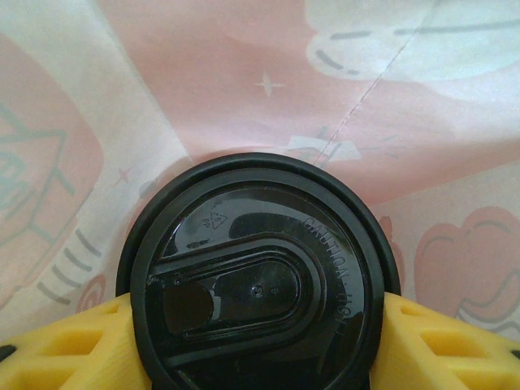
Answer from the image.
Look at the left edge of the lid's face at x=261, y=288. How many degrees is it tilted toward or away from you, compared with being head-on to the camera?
Toward by 3°

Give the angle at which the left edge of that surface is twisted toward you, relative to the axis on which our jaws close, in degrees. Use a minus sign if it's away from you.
4

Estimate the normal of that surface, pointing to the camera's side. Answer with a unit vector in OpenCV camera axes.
[0.06, -0.26, -0.97]

